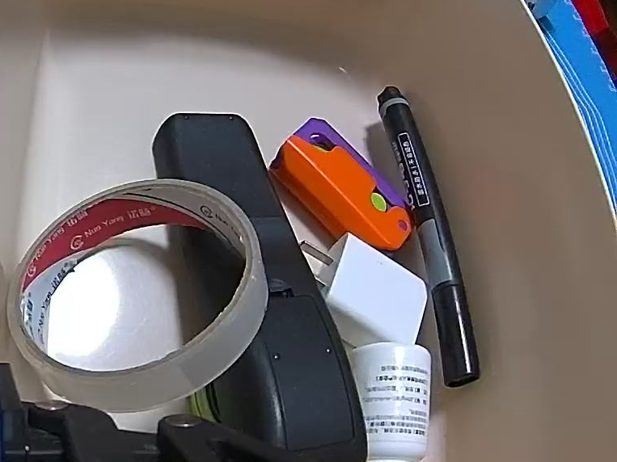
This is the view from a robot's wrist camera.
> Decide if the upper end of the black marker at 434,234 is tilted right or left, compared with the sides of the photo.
Left
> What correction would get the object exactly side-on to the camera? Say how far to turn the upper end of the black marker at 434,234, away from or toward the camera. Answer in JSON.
{"turn": "toward", "degrees": 26}
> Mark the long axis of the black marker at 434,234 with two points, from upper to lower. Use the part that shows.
386,87 and 464,385
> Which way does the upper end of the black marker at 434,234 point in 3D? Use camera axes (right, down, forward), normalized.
x=-0.17, y=-0.87, z=0.47
